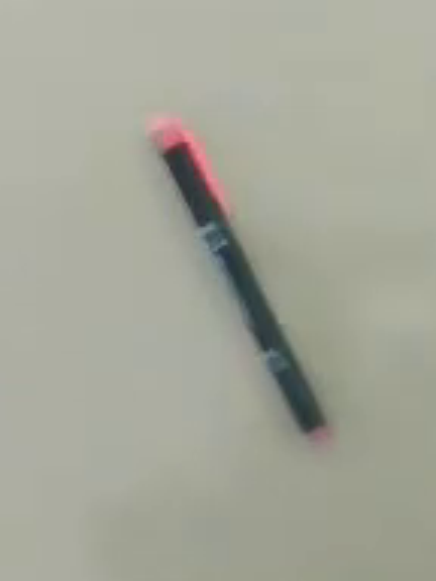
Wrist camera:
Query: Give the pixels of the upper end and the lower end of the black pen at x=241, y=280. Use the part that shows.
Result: x=163, y=118 and x=318, y=441
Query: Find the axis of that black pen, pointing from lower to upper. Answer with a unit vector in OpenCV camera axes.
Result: [-0.42, -0.89, 0.15]
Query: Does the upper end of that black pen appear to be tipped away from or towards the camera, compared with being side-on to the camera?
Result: away
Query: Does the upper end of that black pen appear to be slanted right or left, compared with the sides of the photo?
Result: left
